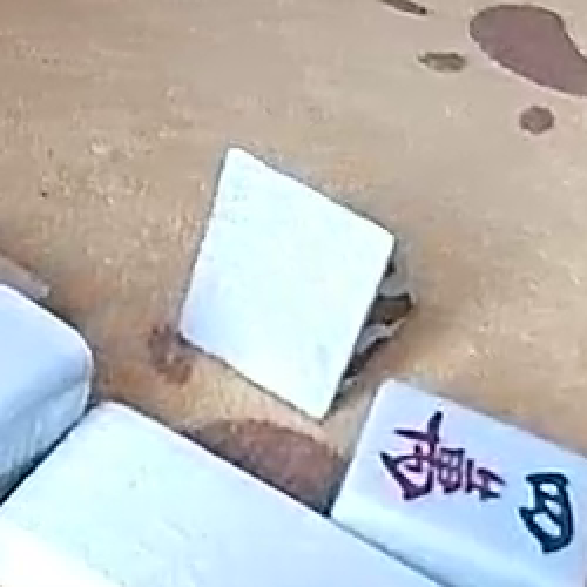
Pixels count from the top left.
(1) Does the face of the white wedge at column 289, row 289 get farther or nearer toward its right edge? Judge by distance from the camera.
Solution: nearer
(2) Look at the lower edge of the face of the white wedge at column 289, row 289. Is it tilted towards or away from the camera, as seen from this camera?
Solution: away
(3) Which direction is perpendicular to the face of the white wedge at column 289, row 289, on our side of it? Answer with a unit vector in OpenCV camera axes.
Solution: (-0.46, 0.51, -0.73)
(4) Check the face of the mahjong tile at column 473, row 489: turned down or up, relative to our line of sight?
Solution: up
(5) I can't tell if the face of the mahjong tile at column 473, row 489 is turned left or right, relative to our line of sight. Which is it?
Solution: right
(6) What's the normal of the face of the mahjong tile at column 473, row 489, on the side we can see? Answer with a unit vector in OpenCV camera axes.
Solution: (0.25, -0.73, -0.64)
